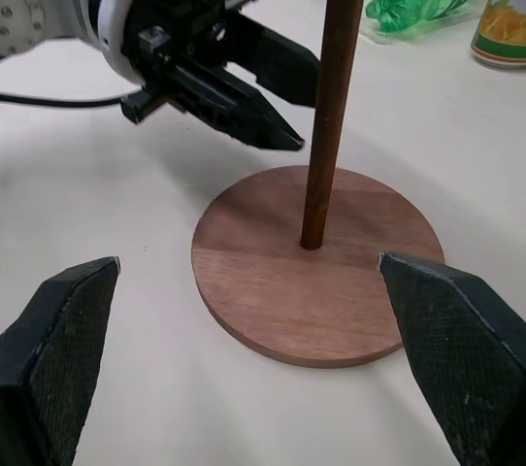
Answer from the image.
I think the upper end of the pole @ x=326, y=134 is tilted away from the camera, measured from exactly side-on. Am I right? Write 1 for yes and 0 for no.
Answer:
0
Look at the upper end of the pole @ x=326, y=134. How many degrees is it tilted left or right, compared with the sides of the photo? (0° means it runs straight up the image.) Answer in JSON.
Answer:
{"direction": "right", "degrees": 8}
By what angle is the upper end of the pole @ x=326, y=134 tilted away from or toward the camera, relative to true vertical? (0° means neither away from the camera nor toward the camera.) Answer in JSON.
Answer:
{"direction": "none", "degrees": 0}
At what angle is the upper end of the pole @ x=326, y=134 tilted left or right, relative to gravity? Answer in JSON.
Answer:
{"direction": "right", "degrees": 1}
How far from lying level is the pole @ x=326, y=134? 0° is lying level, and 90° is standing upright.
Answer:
89 degrees
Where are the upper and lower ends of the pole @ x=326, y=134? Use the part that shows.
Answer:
x=346, y=0 and x=309, y=250
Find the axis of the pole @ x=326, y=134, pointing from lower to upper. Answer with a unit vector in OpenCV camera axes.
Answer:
x=0.00, y=-0.66, z=-0.75
